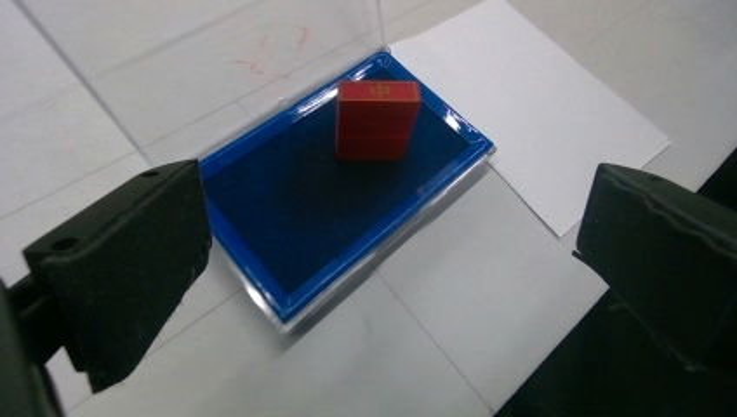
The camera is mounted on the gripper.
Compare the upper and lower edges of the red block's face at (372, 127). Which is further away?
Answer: Lower
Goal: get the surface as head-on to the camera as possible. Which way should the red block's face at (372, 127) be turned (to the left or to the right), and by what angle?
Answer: Turn it 4° left
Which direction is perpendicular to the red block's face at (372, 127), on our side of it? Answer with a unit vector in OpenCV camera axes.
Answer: [0.04, 0.90, -0.43]
